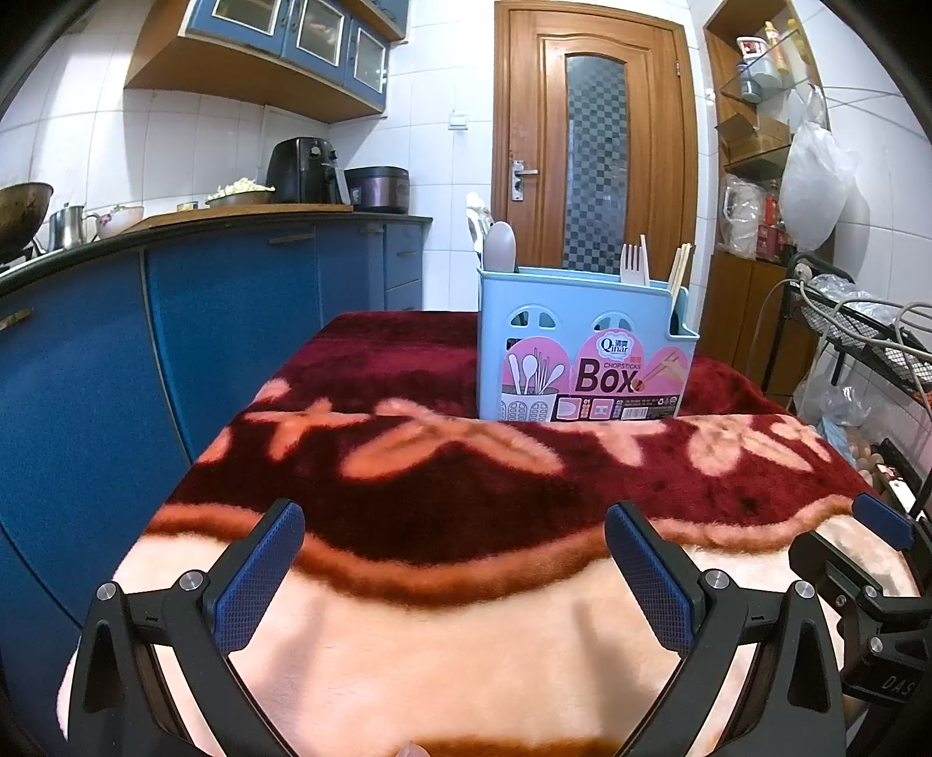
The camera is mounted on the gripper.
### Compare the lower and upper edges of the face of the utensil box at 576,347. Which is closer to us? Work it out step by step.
Normal (right, down, forward): [0.01, 0.38, -0.92]
Result: Upper.

